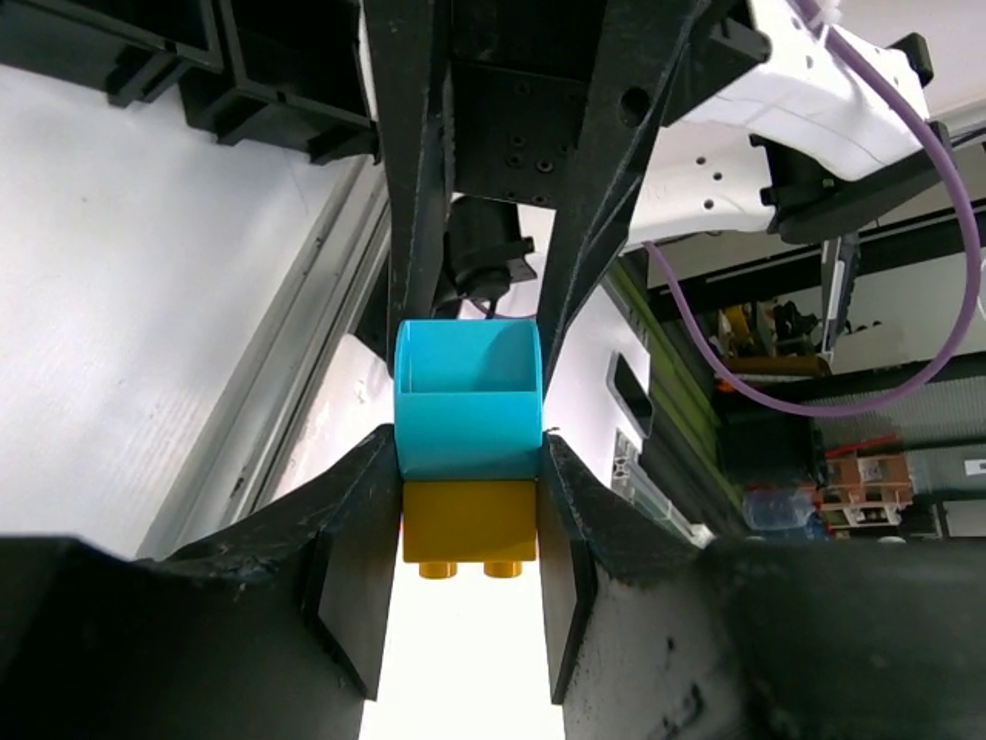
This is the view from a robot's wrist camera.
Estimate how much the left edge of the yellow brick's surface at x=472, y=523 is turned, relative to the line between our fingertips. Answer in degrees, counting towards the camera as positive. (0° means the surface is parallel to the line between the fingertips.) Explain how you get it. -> Normal (right, down, forward): x=0.01, y=0.01, z=-1.00
Line between the fingertips: x=1.00, y=0.01, z=-0.01
Result: 1
